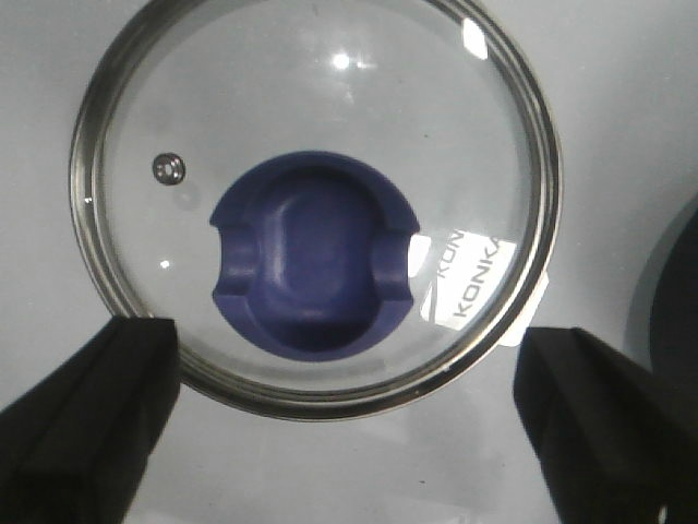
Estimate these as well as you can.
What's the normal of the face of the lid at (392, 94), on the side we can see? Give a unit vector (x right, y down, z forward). [0.05, 0.34, -0.94]
